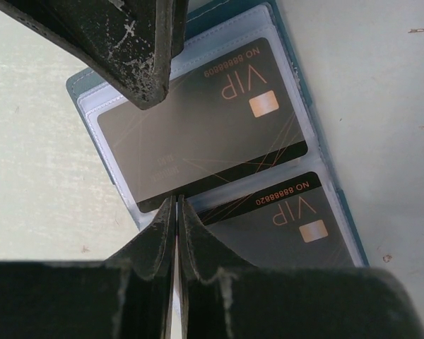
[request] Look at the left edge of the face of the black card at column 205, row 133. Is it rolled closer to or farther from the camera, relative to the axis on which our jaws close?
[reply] farther from the camera
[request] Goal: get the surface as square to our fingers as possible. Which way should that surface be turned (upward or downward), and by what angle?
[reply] turn it 38° downward
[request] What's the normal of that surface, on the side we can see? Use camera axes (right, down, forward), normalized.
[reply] [-0.07, 0.23, -0.97]
